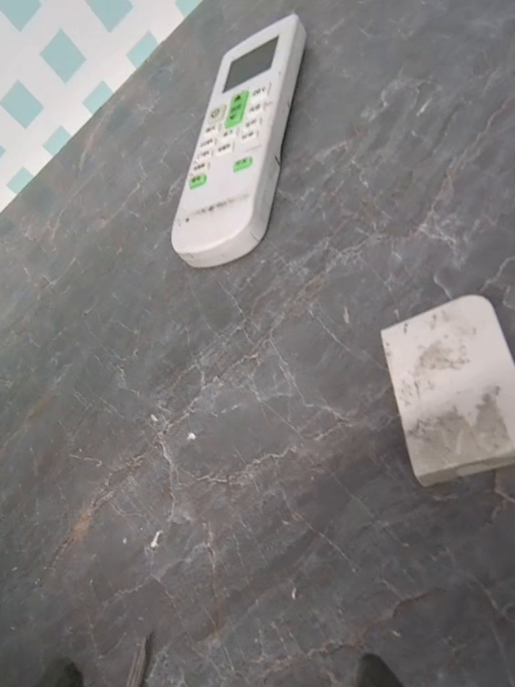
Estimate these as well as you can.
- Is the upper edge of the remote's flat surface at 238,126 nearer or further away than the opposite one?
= further away
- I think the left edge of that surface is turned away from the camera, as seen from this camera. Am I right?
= yes
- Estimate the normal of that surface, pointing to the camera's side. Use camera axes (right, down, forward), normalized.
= (-0.51, -0.48, -0.71)
